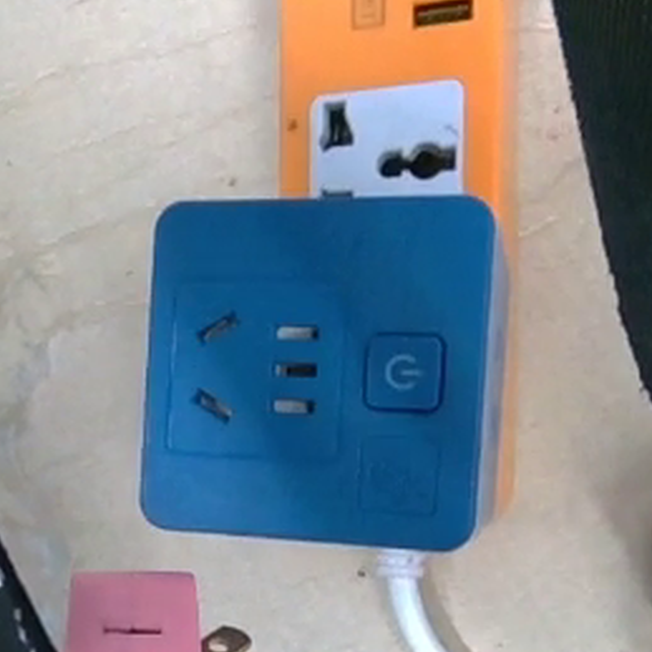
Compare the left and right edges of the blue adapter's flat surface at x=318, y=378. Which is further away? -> The left edge.
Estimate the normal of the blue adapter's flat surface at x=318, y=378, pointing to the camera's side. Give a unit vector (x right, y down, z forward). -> x=-0.22, y=-0.04, z=-0.97
